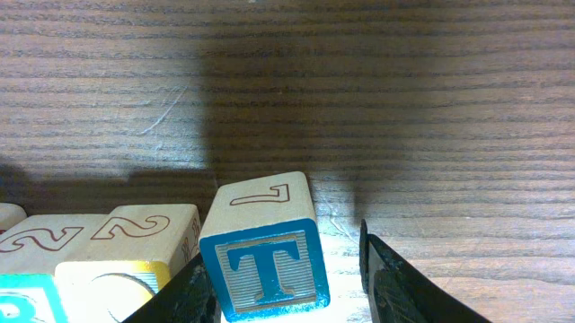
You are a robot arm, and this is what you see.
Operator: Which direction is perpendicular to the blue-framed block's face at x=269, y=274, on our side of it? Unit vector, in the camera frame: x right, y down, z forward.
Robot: x=0.06, y=0.24, z=-0.97
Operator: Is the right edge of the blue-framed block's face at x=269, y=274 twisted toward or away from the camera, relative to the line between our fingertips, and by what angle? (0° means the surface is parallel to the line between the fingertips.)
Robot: away from the camera by 3°
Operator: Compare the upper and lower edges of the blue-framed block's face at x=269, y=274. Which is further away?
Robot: the lower edge
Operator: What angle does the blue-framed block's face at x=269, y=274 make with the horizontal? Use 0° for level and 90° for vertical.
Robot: 6°
